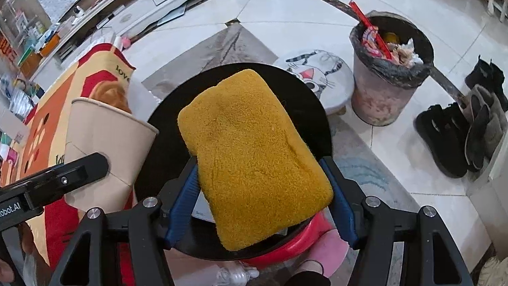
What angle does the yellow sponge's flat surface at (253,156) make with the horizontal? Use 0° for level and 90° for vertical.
5°.

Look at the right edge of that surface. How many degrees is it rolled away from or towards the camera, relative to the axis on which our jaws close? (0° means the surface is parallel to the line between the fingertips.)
13° towards.

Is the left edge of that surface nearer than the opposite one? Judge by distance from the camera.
No.

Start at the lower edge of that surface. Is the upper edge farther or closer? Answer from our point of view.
Farther.

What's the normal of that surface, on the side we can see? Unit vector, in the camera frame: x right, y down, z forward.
(-0.23, -0.34, -0.91)

